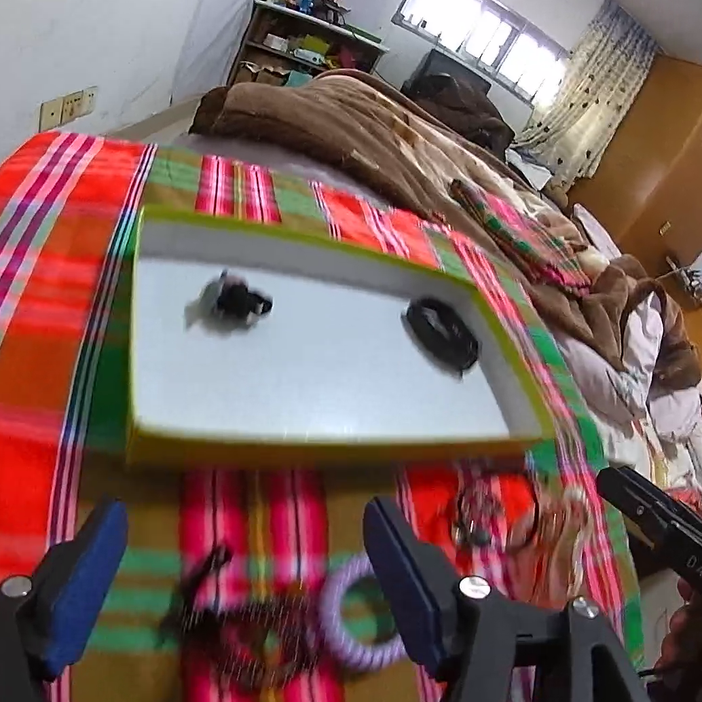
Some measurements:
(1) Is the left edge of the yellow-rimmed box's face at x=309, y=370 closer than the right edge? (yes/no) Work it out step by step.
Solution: Normal (right, down, forward): [0.48, -0.62, -0.62]
Result: yes
